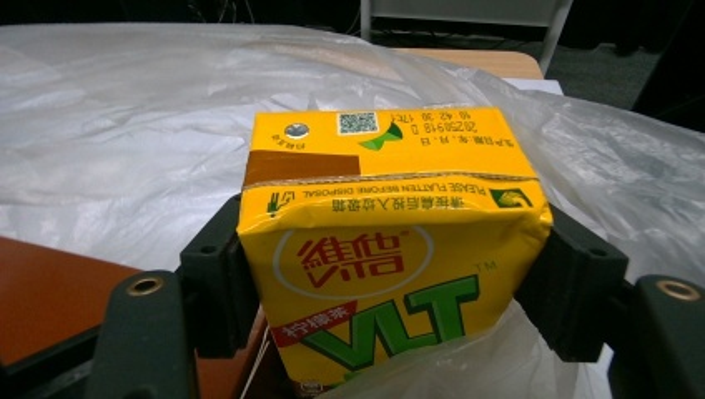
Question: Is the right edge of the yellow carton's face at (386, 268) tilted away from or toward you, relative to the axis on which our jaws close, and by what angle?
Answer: 5 deg away

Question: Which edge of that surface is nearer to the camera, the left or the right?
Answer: Left

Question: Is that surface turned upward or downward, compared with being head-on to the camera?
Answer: Down

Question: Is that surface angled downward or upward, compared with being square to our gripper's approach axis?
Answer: Down

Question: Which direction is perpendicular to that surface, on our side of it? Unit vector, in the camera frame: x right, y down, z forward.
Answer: [0.08, 0.65, -0.75]

